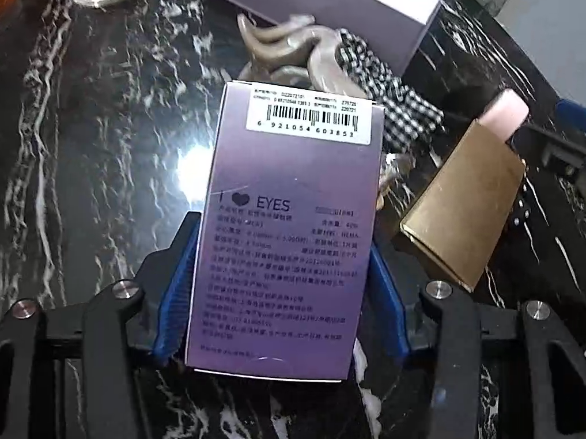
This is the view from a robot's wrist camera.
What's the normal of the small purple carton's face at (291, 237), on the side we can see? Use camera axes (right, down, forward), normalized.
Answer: (0.11, 0.04, -0.99)
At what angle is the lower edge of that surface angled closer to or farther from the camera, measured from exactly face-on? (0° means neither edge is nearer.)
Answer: farther by 5°
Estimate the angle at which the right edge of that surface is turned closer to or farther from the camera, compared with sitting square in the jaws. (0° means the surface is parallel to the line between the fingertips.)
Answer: farther by 3°
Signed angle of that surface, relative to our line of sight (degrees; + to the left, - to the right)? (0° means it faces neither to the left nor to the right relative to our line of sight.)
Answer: -6
